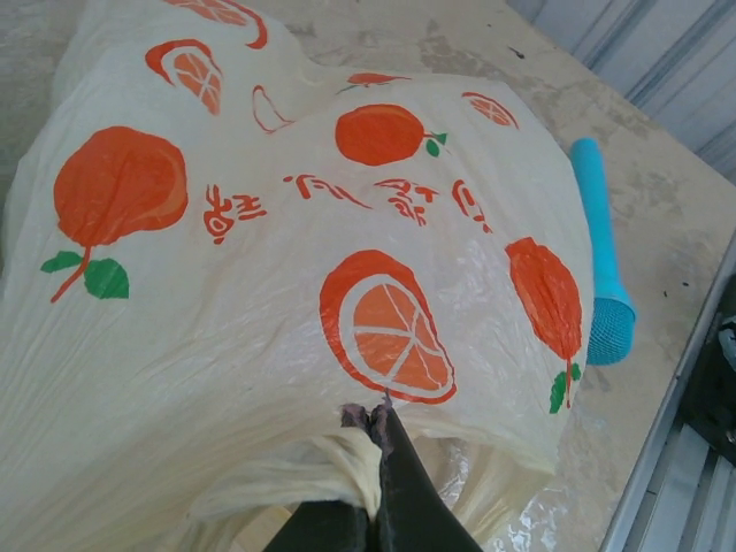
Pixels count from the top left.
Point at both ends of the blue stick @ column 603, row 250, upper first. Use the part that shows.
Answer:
column 585, row 137 and column 622, row 364
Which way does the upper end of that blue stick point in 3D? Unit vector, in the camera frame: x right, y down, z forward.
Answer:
[0.23, -0.73, 0.64]
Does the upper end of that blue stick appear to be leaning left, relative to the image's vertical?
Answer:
Yep
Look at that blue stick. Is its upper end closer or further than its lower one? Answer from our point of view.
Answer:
Further
